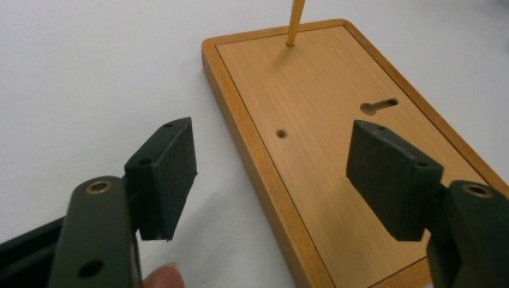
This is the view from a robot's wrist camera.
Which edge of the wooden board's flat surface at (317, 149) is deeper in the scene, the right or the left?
the right edge
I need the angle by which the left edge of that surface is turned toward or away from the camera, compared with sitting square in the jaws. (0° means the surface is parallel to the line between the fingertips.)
7° toward the camera
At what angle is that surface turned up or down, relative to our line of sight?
33° up
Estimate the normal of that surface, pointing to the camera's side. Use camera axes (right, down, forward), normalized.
x=0.12, y=-0.54, z=-0.84
